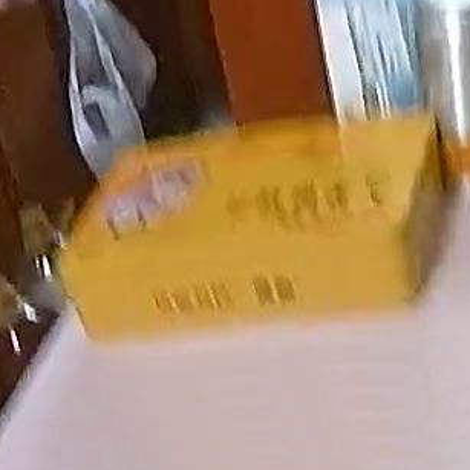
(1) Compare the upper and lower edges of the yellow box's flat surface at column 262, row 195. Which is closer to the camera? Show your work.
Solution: Normal (right, down, forward): [-0.28, -0.79, -0.54]
Result: Lower
